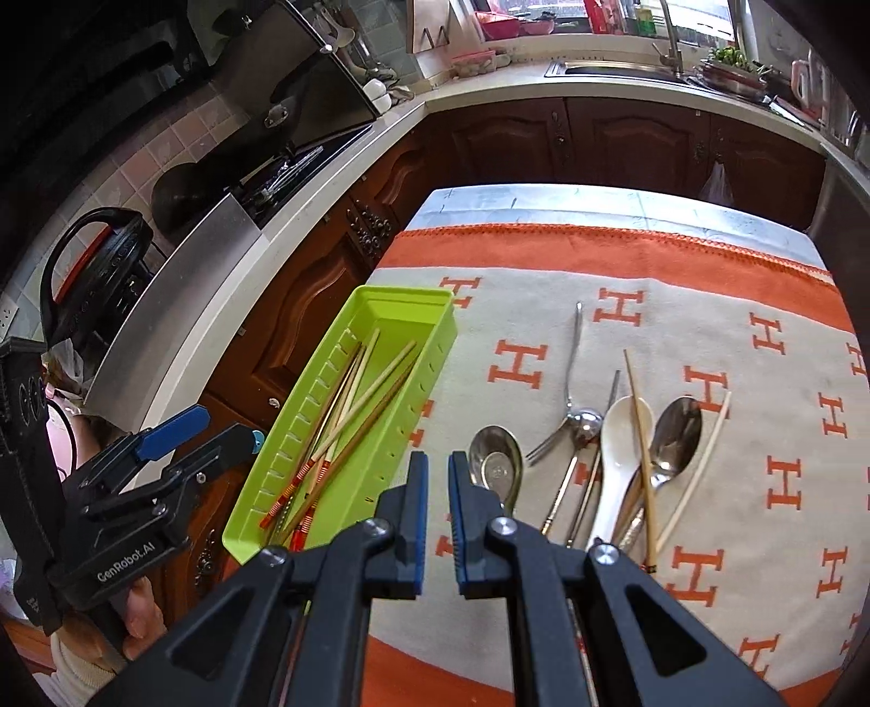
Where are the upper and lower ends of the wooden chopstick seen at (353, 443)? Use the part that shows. (417, 359) and (290, 527)
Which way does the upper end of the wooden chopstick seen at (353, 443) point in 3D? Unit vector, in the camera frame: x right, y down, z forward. (0.55, -0.73, 0.40)
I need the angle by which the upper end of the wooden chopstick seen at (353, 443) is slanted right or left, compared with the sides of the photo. right by 37 deg
